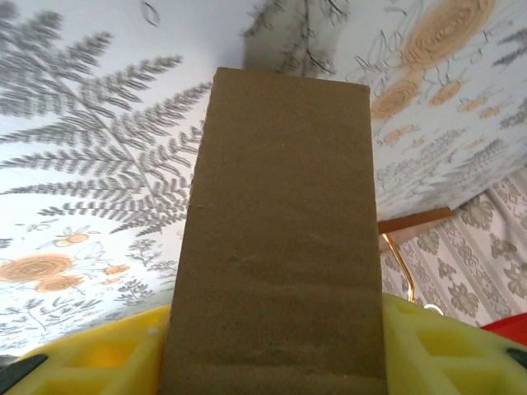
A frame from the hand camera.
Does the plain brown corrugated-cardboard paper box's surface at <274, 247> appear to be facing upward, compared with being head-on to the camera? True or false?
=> true
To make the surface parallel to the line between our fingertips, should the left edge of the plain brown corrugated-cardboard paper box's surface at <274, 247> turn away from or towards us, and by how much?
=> turn it 6° away from us
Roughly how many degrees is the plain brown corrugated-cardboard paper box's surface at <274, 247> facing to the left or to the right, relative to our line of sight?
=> 6° to the right
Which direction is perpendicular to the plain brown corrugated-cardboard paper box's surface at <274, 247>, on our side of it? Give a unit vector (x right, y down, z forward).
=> x=0.07, y=-0.35, z=-0.94
